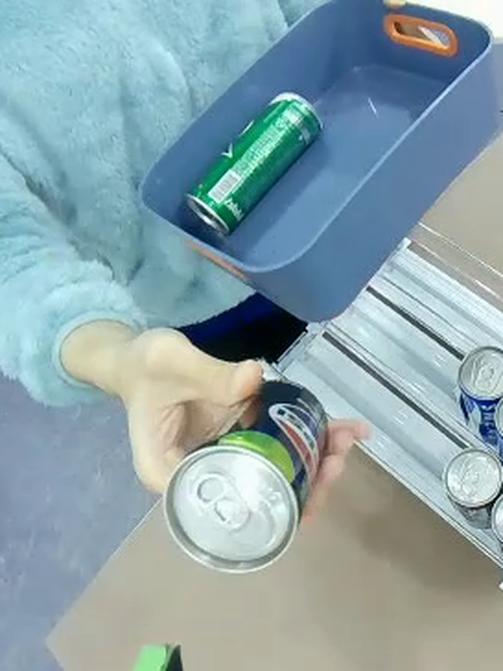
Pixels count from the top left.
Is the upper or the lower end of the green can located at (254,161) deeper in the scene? upper
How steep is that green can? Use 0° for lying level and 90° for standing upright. 1°
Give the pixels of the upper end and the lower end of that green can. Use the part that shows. (310,104) and (201,220)
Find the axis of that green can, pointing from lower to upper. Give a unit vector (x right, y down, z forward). (0.63, -0.77, 0.09)
